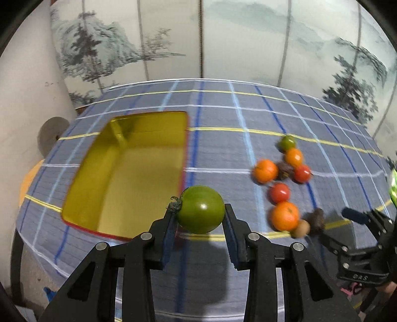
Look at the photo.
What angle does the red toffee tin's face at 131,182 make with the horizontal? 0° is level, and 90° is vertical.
1°
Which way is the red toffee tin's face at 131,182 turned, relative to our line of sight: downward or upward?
up
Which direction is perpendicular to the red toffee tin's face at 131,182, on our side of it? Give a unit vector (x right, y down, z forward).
x=0.00, y=-0.66, z=-0.75
